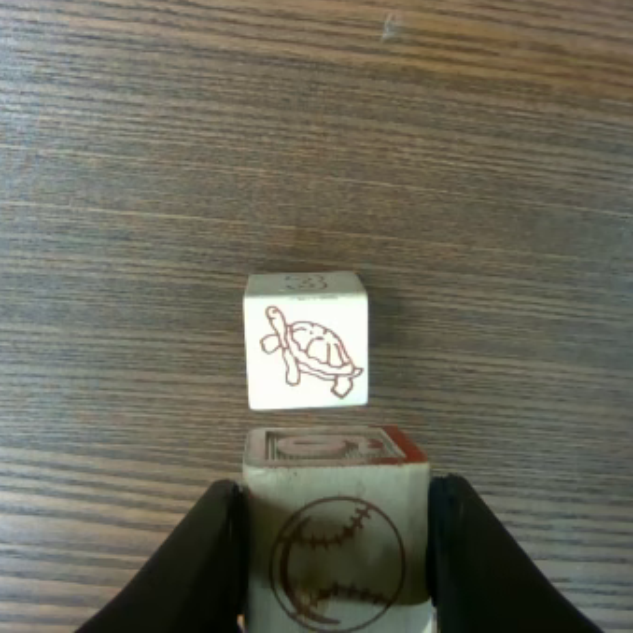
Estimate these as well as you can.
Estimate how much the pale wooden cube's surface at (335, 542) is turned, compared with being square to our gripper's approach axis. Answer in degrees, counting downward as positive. -26
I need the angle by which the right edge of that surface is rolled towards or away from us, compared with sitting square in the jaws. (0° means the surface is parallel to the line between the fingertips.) away by 3°
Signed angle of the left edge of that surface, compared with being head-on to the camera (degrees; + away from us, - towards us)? -3
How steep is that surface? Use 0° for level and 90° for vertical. 13°
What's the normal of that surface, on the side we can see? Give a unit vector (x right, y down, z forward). (0.01, 0.03, -1.00)
